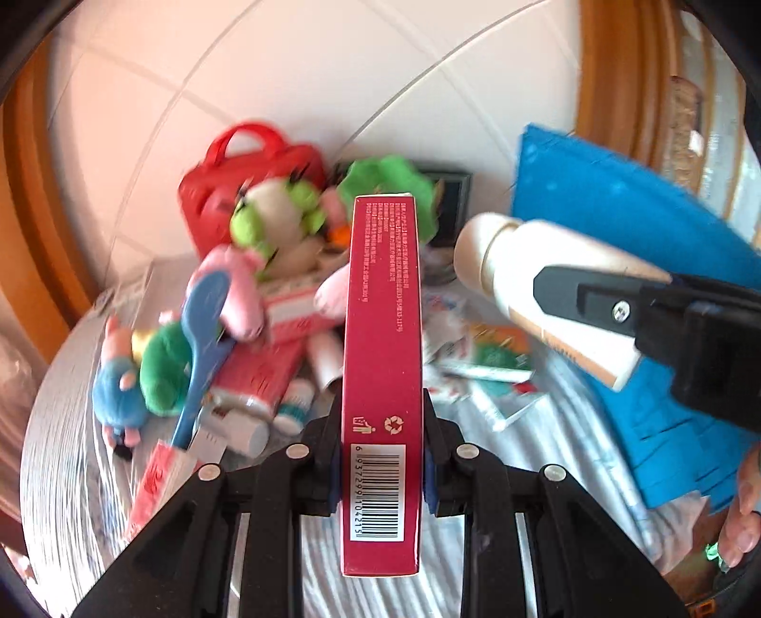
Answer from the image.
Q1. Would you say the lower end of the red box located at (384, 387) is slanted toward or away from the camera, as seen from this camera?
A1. Toward.

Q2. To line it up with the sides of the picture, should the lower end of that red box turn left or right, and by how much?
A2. 0°.

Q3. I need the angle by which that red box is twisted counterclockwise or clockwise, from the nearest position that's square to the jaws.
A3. 0°.

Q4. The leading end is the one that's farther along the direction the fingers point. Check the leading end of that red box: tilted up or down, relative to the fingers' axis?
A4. Up.

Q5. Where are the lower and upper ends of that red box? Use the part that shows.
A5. (382, 577) and (384, 195)

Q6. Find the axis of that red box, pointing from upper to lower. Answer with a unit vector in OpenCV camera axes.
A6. x=-0.01, y=0.92, z=-0.38

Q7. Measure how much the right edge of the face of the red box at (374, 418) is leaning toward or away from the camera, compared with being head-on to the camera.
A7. Toward by 3°.

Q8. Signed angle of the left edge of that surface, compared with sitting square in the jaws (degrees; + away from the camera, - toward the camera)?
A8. 3

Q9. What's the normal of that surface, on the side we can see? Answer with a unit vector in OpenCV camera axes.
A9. x=-0.03, y=-0.37, z=-0.93

